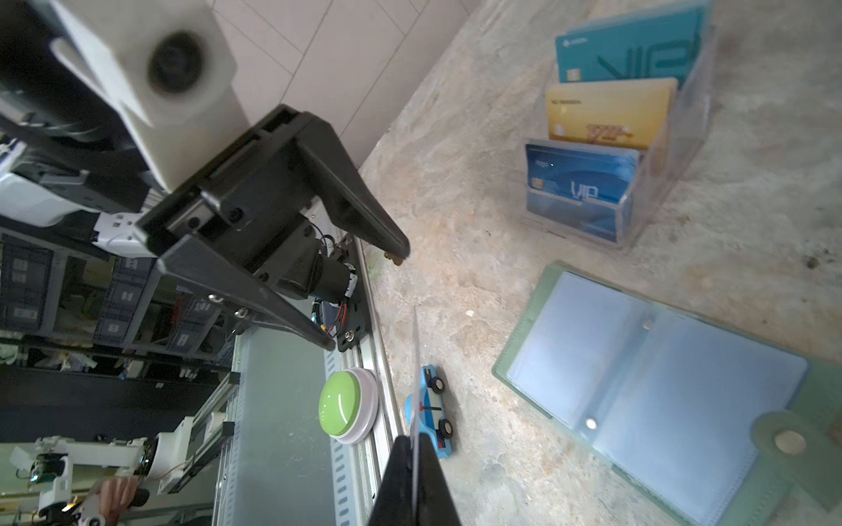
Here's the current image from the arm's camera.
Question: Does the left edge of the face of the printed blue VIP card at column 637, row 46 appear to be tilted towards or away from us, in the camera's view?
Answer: away

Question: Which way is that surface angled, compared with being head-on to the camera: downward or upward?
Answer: down

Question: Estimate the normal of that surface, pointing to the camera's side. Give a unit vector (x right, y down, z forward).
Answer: (-0.75, 0.62, -0.22)

